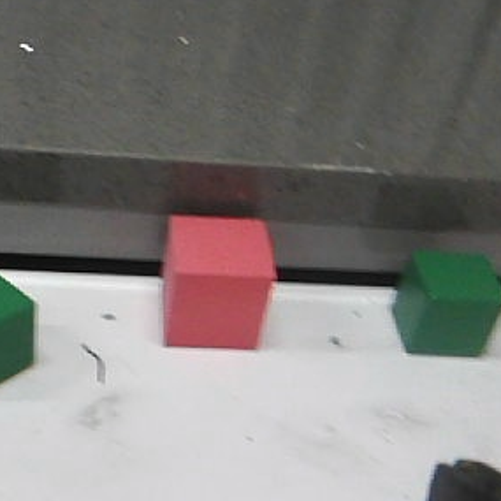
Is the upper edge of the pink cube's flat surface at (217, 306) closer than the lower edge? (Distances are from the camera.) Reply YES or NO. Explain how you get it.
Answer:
Normal (right, down, forward): x=0.12, y=0.59, z=-0.80
Result: YES
